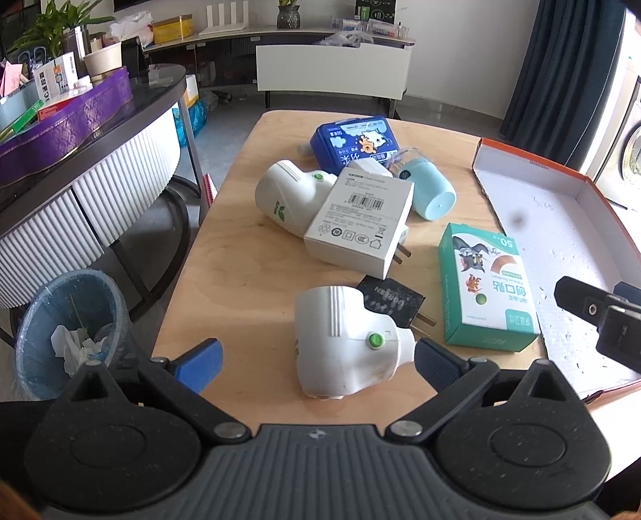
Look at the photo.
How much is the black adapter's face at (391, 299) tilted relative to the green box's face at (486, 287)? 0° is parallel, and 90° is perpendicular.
1°
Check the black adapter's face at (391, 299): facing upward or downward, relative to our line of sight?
up
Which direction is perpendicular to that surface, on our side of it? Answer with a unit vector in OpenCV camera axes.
[0.03, -0.63, -0.78]
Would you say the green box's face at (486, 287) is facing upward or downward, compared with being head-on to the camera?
up
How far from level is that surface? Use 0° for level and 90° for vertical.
0°
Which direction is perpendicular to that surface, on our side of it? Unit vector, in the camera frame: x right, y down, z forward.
[0.04, -0.65, -0.76]
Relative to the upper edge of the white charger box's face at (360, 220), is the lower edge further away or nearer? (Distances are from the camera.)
nearer
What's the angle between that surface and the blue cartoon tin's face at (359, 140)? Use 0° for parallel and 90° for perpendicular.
41°
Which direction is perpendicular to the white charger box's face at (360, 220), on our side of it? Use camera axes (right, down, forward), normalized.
[-0.16, -0.53, -0.83]
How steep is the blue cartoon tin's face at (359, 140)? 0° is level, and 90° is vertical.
39°
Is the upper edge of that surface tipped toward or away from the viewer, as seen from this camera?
away
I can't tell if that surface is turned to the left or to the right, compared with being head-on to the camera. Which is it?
right
